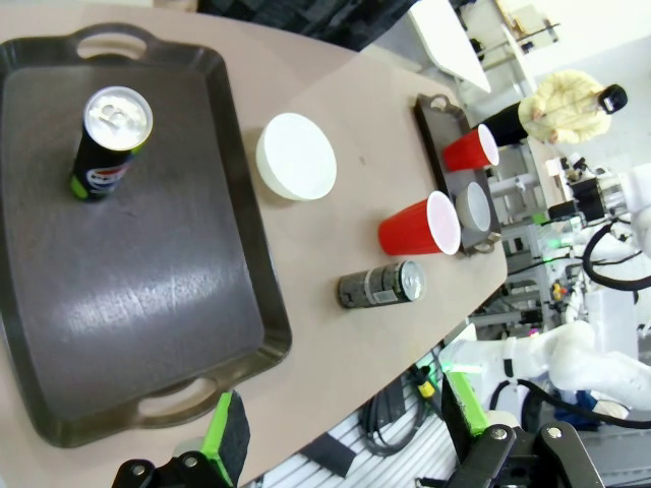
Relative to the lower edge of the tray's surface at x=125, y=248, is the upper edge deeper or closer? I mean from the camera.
Deeper.
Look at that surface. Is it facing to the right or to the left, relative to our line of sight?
To the right.
